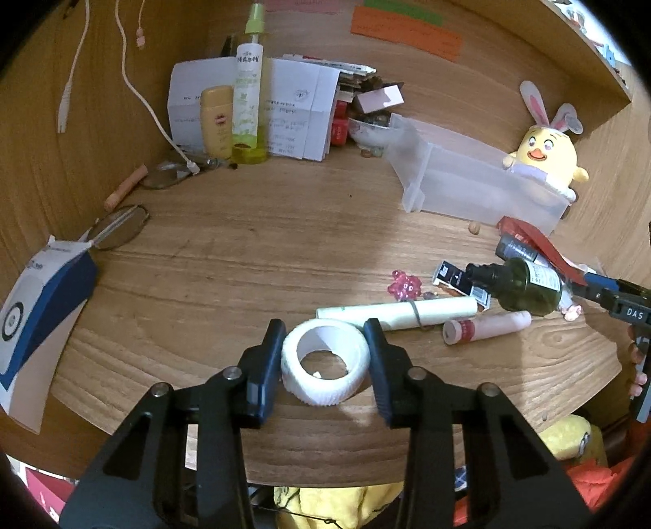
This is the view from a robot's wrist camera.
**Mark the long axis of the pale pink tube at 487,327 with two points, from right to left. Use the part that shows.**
531,318 and 442,334

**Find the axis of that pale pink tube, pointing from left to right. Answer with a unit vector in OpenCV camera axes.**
x=0.99, y=0.03, z=0.15

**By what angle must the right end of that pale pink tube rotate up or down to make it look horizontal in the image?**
turn it down by 10 degrees

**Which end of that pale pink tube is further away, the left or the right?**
right

